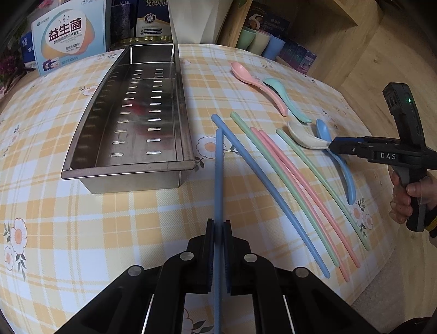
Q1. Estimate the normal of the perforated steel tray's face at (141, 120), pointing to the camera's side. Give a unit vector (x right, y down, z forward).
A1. x=0.25, y=-0.55, z=-0.80

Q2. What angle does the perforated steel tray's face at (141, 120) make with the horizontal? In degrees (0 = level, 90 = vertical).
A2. 0 deg

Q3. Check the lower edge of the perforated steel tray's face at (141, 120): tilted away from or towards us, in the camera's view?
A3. towards us

